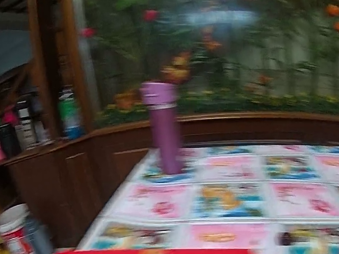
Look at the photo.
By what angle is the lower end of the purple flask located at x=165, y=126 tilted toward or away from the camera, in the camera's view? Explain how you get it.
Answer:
Ends: lower x=173, y=174; upper x=157, y=79
Axis, upper to lower (right, down, forward): (0.16, 0.97, 0.20)
Result: 12 degrees away
